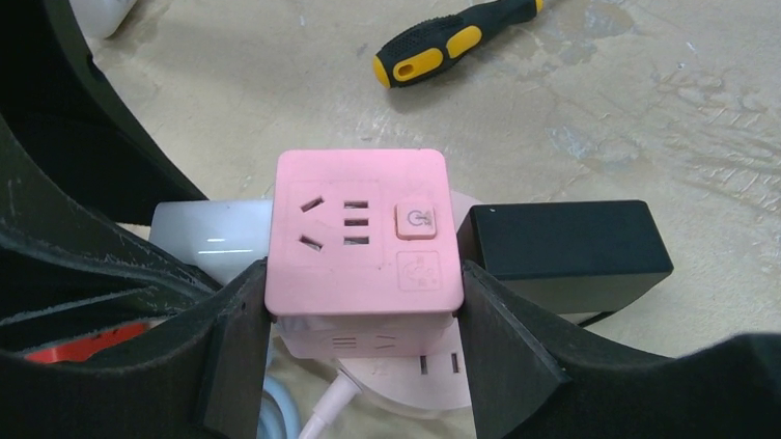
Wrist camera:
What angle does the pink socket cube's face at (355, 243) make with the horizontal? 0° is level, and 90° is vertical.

20°.

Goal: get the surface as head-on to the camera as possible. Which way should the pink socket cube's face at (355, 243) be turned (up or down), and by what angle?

Turn it down by 25°.

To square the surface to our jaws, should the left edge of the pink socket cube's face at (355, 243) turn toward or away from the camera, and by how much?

Turn it away from the camera by 1°.

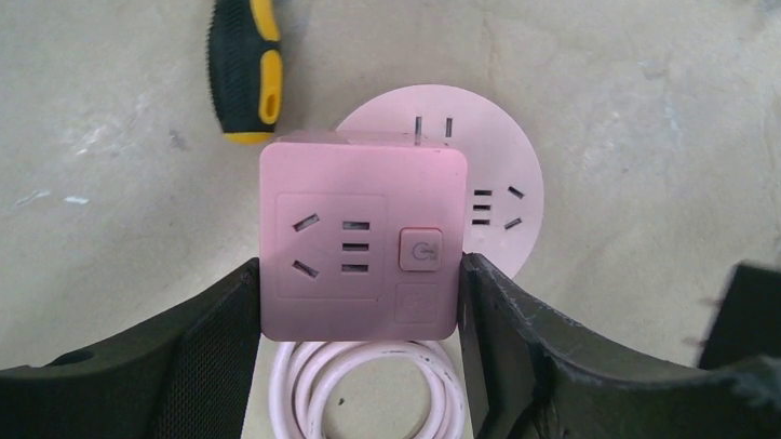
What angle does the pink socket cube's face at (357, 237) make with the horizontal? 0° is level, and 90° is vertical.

4°.

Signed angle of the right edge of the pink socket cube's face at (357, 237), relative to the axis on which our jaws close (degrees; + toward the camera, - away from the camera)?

-5

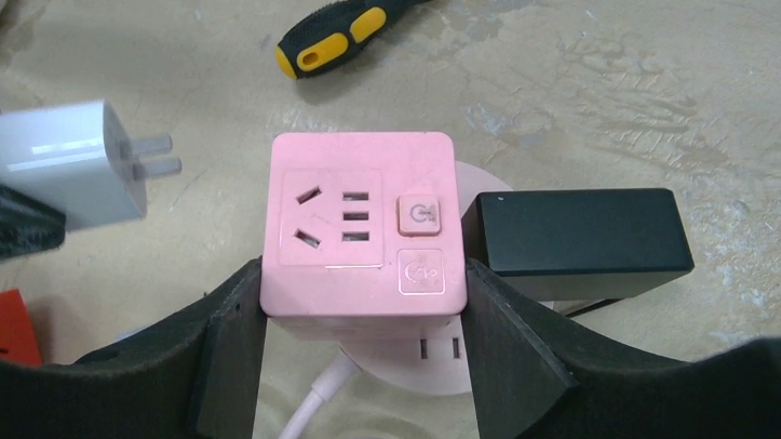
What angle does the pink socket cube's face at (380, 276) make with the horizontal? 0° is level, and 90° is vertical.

12°.

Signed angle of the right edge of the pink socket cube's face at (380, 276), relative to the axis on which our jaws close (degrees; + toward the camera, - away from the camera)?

1

